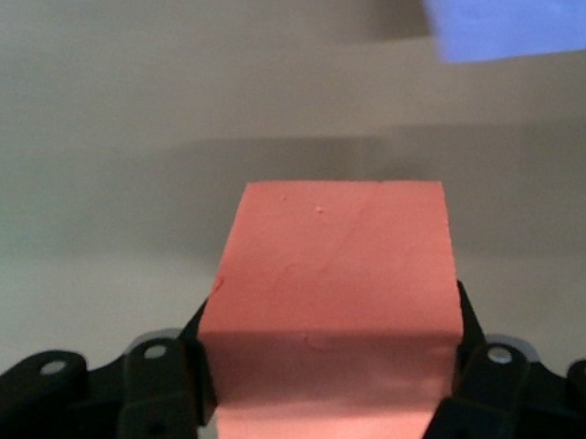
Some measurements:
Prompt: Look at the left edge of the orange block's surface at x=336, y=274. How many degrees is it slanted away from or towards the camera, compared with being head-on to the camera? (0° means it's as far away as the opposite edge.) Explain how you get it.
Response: Normal (right, down, forward): [-0.08, -0.78, -0.62]
Result: 3 degrees away.

